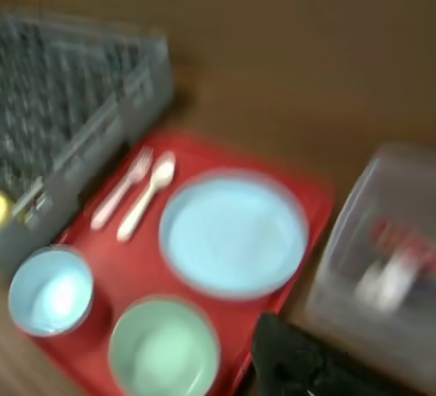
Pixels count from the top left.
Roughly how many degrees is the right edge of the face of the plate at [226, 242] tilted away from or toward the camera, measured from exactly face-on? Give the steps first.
Normal (right, down, forward): x=0.02, y=-0.55, z=-0.84
Result: 3° away
